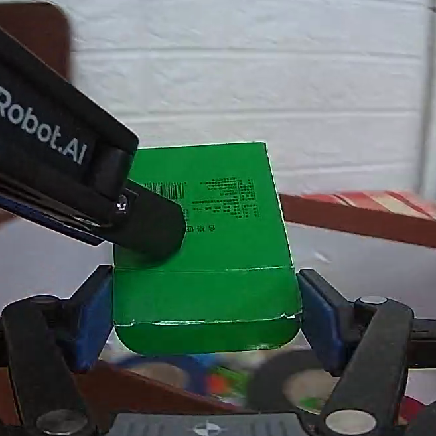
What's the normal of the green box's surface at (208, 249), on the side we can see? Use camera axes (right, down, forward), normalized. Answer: x=0.00, y=-0.66, z=-0.76
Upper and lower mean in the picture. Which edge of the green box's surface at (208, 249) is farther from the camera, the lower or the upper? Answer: The upper edge
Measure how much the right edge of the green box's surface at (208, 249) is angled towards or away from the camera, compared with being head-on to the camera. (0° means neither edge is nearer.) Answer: Towards the camera by 1 degree
